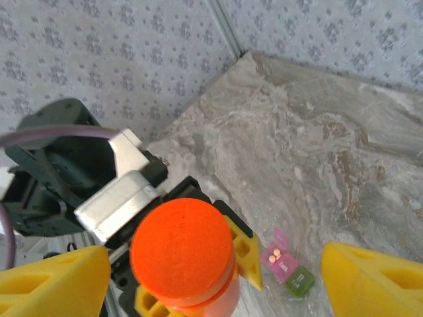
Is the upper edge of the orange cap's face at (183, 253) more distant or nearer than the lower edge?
More distant.
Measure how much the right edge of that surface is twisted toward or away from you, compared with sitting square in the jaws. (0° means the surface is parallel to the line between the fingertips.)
2 deg toward.
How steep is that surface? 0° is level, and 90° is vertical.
24 deg.
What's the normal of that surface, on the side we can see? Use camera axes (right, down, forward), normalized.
x=-0.05, y=-0.59, z=-0.81
